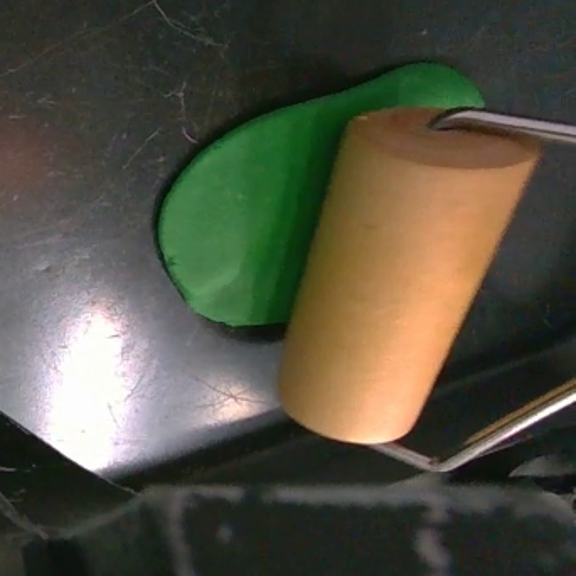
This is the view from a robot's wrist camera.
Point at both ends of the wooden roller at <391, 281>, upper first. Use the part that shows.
<440, 111> and <344, 442>
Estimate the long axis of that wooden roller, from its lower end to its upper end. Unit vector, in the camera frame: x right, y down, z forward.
[0.15, -0.83, -0.53]
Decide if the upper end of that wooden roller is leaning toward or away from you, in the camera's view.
Toward
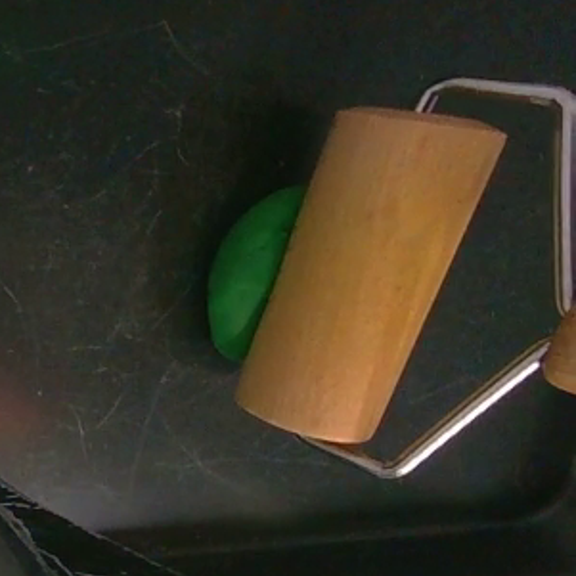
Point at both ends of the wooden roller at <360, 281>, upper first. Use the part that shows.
<424, 113> and <302, 434>
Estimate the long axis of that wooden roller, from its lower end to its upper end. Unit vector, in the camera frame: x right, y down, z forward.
[0.26, -0.95, -0.18]
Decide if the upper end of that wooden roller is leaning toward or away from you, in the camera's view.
Toward
